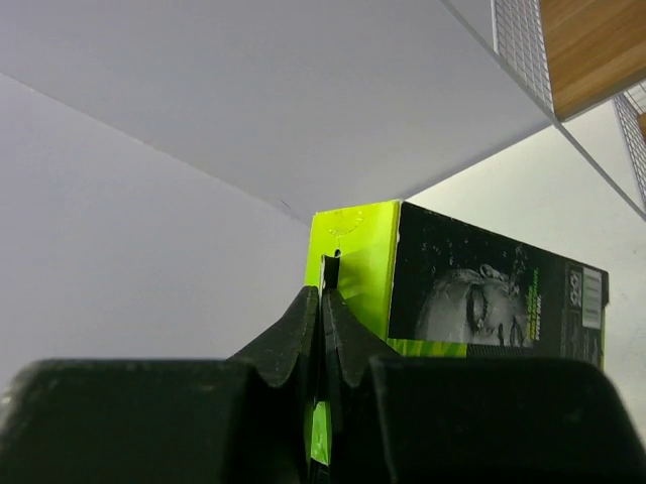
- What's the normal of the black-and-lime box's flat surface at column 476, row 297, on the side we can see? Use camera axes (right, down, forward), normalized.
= (0.54, -0.09, -0.84)
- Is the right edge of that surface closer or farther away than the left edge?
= farther away
